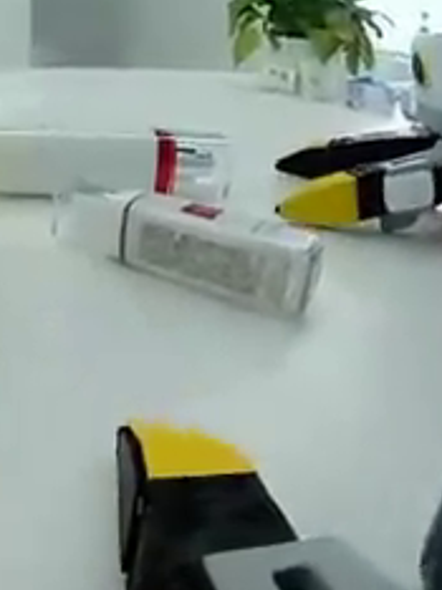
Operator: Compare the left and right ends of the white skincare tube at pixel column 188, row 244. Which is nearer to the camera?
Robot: right
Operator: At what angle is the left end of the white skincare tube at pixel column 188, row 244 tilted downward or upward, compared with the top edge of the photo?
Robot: up by 15°
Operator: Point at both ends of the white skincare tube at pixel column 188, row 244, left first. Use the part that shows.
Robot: column 56, row 208 and column 317, row 279
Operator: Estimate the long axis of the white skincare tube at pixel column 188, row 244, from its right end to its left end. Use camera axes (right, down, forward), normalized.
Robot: [-0.91, -0.29, 0.29]
